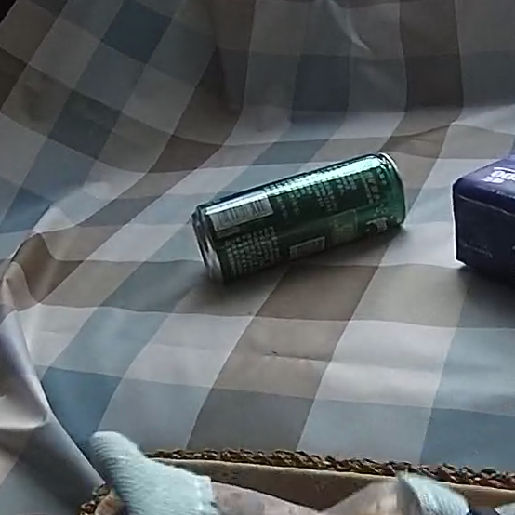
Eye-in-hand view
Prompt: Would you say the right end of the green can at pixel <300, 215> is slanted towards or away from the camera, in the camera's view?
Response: Away

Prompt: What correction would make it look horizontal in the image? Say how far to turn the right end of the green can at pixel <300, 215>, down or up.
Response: Turn it 17° down

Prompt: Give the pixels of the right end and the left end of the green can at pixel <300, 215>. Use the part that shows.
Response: <402, 185> and <199, 248>

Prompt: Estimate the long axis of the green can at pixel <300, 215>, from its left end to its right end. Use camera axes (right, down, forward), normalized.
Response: [0.94, -0.31, 0.14]

